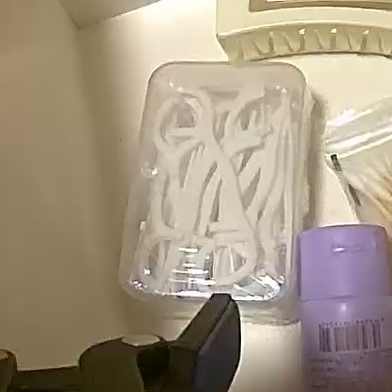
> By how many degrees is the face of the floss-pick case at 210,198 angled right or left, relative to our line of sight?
left by 14 degrees
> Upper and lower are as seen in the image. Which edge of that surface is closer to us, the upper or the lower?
the lower edge
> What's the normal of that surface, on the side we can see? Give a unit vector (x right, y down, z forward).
x=-0.25, y=-0.34, z=-0.91
